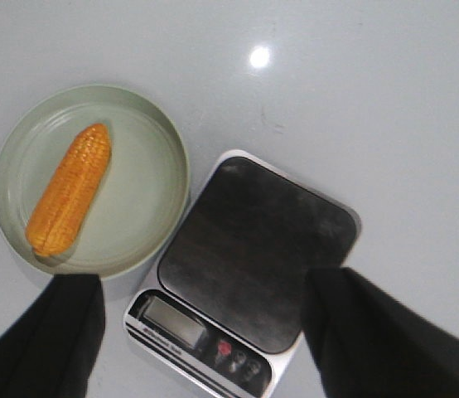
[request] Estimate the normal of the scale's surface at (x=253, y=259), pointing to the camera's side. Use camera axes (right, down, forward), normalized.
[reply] [-0.03, -0.12, -0.99]
